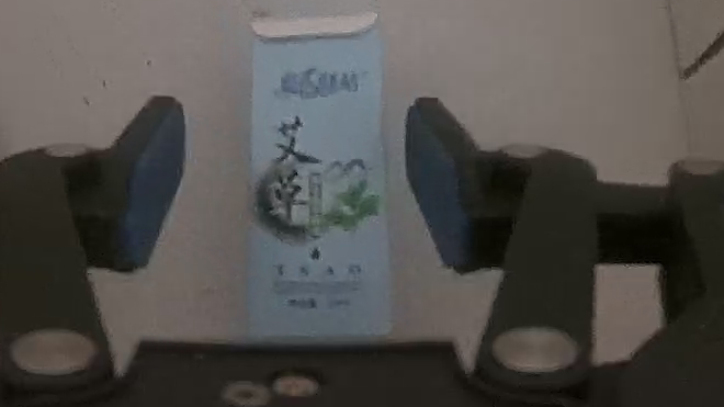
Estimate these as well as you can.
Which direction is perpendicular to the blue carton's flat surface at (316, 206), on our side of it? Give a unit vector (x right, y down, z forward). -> [0.01, -0.22, -0.98]
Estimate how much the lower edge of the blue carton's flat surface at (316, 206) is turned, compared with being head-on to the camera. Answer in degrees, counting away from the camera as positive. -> -12
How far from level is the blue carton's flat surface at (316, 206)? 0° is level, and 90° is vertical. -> 5 degrees
